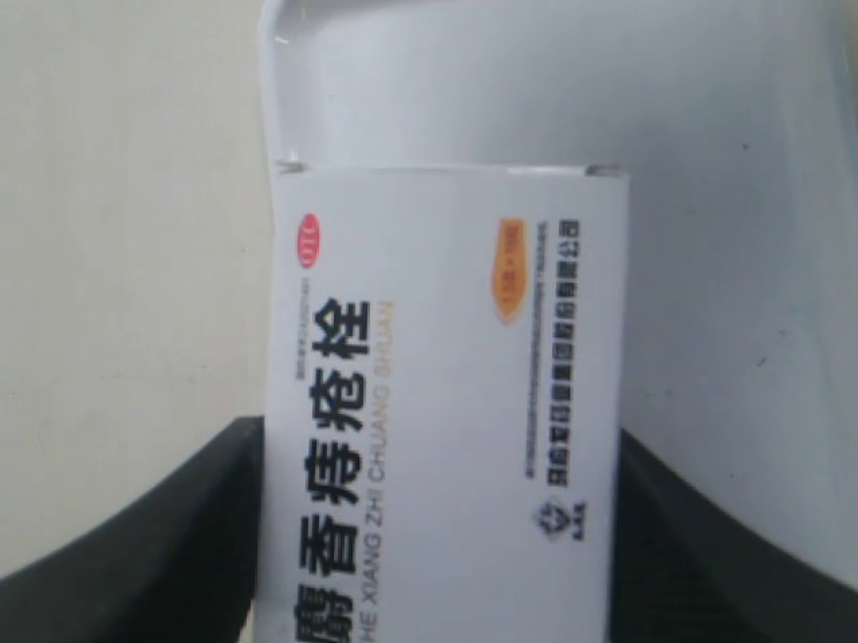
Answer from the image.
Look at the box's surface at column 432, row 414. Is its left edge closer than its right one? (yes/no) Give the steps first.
Normal (right, down, forward): (-0.21, -0.01, -0.98)
Result: no
